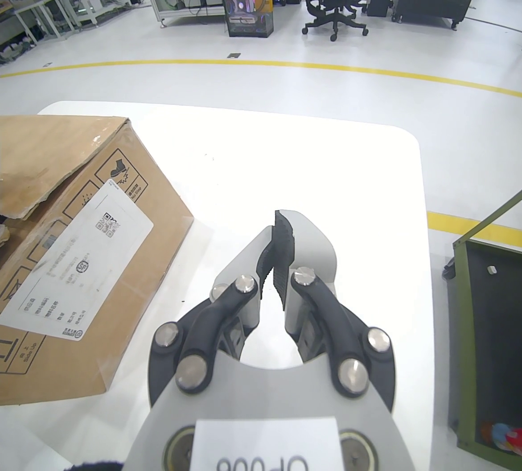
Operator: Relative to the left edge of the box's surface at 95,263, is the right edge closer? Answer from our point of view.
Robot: no
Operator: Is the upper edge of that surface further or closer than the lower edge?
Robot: closer
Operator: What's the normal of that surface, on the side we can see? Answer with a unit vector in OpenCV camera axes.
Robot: (0.94, 0.22, -0.27)
